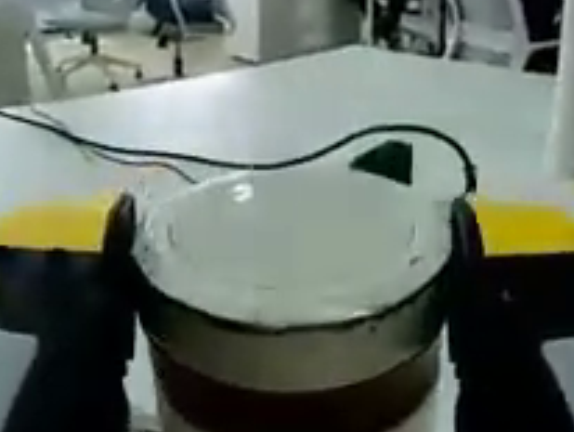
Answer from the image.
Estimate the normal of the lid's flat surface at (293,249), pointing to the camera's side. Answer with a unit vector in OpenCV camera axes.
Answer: [-0.01, -0.76, -0.65]
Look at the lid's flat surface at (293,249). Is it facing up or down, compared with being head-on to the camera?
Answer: up
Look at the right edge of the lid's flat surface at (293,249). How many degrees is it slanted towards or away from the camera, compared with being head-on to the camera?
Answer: 0 degrees
